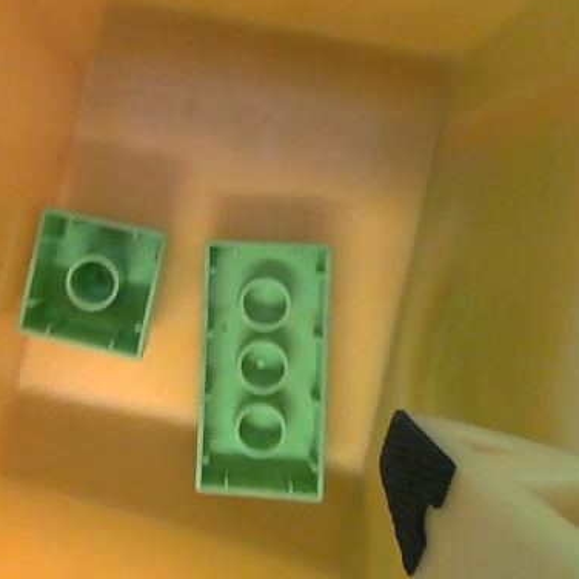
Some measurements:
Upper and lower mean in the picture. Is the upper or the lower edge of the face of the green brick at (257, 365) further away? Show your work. Normal (right, down, forward): (0.04, 0.10, -0.99)
Result: lower
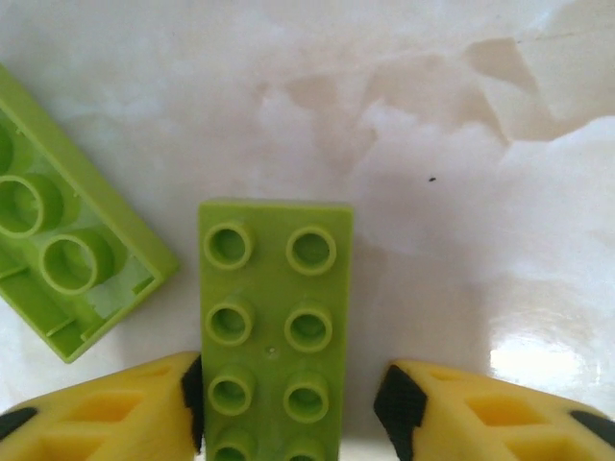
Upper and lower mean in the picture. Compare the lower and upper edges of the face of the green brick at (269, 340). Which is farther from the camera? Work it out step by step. Normal (right, down, forward): (-0.05, 0.20, -0.98)
Result: lower
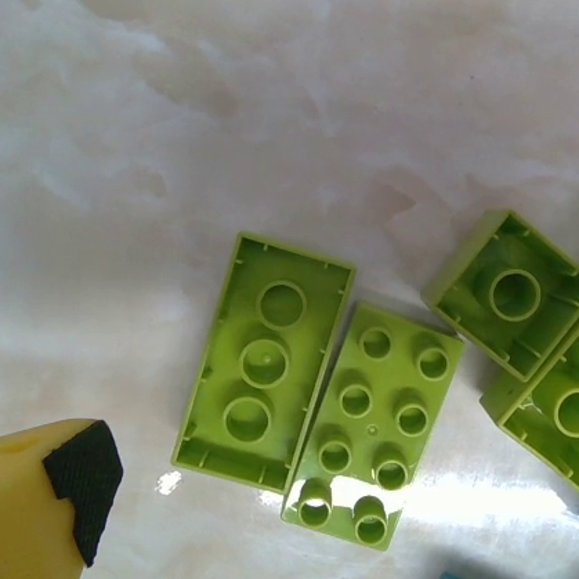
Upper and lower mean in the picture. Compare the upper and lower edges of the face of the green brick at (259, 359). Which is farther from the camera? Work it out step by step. Normal (right, down, forward): (-0.08, 0.14, -0.99)
Result: lower
